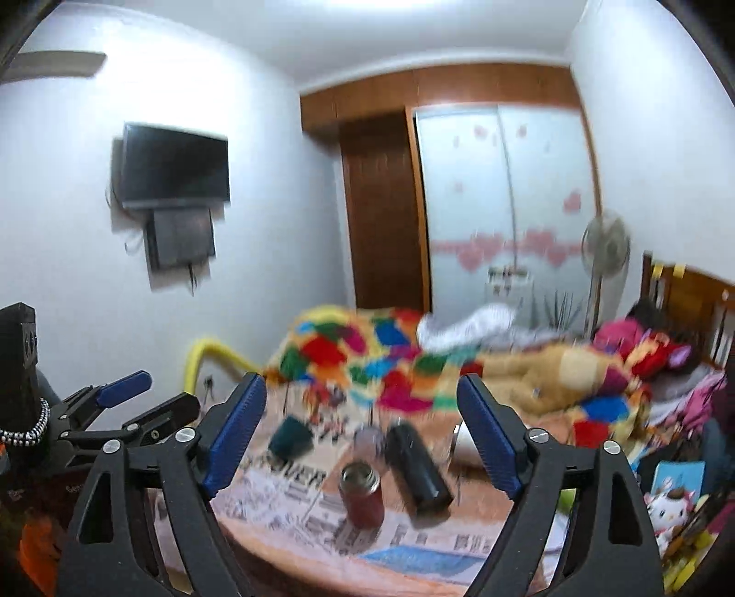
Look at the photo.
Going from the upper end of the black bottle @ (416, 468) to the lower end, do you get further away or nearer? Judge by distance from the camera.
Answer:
Nearer
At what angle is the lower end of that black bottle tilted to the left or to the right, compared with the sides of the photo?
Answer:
To the right by 26°
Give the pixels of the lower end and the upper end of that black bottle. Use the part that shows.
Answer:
(439, 512) and (394, 422)
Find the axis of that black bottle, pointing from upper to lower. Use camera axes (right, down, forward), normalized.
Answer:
(0.21, 0.23, -0.95)
